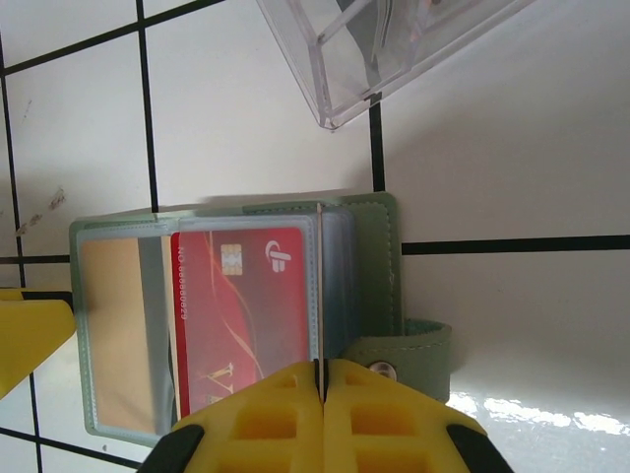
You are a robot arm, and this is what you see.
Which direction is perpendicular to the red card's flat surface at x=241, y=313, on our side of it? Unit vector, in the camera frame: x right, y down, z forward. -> (-0.38, 0.03, -0.92)
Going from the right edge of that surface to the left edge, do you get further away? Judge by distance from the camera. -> Yes.
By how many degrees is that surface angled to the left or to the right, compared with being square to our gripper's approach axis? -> Left by 24°.
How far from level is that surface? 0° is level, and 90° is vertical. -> 1°.
